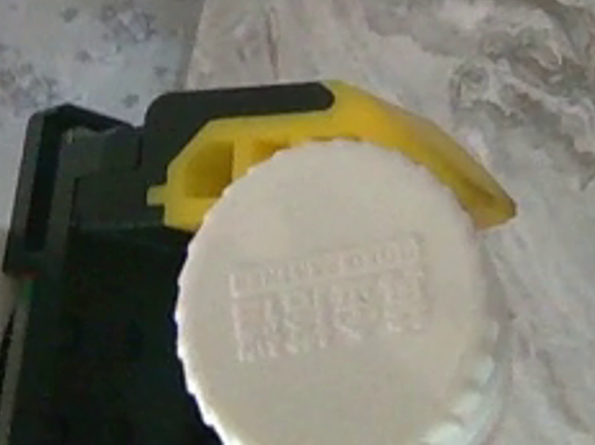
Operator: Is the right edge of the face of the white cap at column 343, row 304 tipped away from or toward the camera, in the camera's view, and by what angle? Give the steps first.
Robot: Normal (right, down, forward): x=-0.16, y=-0.20, z=-0.97
Result: 7° toward the camera.
